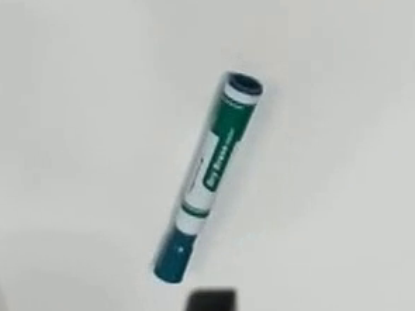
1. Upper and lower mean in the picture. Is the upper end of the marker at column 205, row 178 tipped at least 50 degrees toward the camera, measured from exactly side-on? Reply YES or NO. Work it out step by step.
Ends: upper column 248, row 75; lower column 162, row 281
Axis, lower to upper (right, down, forward): x=0.33, y=-0.82, z=-0.47
Result: NO
